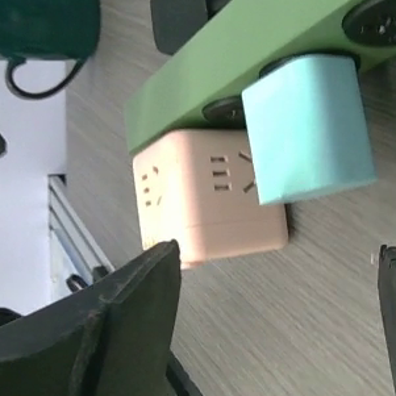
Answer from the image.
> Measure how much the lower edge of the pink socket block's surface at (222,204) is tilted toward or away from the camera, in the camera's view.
5° toward the camera
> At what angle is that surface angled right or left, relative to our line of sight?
27° right
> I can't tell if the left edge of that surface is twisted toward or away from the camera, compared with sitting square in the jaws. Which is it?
toward the camera
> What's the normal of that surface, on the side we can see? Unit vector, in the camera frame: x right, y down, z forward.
[0.41, -0.09, -0.91]
